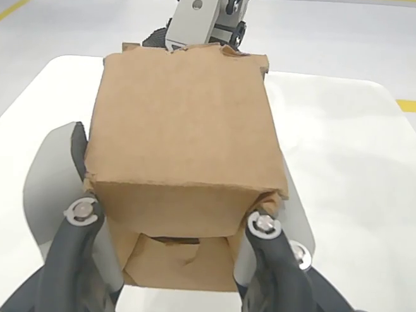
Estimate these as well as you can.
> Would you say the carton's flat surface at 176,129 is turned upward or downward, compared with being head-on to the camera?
up
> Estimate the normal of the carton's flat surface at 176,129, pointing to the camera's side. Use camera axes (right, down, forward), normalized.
x=0.13, y=-0.54, z=-0.83
